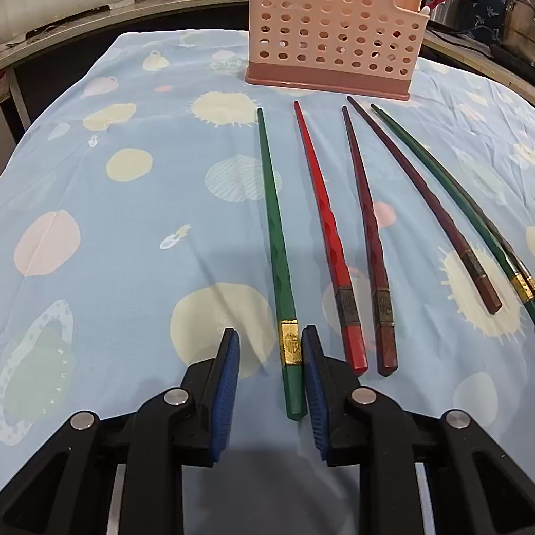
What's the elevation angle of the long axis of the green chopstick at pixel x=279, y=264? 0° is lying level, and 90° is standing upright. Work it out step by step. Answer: Ends: lower x=298, y=420; upper x=259, y=108
Axis, upper to lower (right, down, forward): x=0.08, y=0.80, z=-0.60
Up: x=0.06, y=-0.59, z=-0.81
Result: 1°
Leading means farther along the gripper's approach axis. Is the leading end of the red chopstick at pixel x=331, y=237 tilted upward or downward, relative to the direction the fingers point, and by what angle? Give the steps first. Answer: Ends: upper x=295, y=101; lower x=359, y=374
Axis, lower to upper (right, down, forward): x=-0.05, y=-0.80, z=0.59
Fingers: x=-0.01, y=-0.30, z=0.95
Result: 36° up
